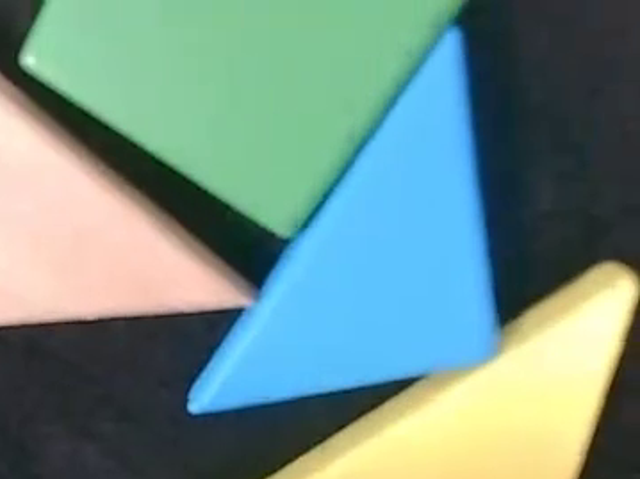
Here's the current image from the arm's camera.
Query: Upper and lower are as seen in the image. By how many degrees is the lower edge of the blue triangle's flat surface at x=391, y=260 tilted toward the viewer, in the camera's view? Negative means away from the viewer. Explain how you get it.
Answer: Normal (right, down, forward): [0.06, 0.19, -0.98]
Result: -13
